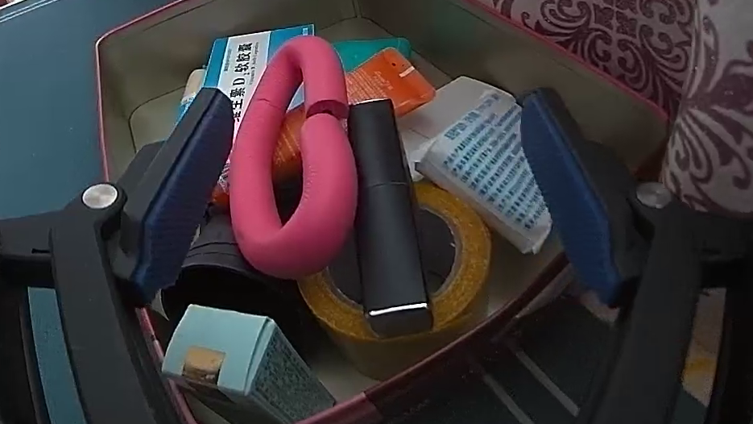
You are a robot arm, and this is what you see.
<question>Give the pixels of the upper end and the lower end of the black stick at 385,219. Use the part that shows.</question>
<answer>371,99 and 399,336</answer>
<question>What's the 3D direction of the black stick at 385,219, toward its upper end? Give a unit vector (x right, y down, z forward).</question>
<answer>(-0.08, -0.81, 0.58)</answer>
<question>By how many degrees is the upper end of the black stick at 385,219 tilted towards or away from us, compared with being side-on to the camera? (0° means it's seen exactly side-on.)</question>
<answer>Away by 37°.</answer>
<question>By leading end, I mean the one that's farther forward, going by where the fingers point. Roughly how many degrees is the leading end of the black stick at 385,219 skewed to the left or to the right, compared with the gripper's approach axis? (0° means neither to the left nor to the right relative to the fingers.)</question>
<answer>Left by 5°.</answer>
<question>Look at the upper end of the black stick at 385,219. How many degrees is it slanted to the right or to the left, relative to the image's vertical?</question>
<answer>Left by 7°.</answer>
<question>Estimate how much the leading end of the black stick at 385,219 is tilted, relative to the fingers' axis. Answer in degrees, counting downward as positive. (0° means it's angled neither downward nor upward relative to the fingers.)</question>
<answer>-11</answer>
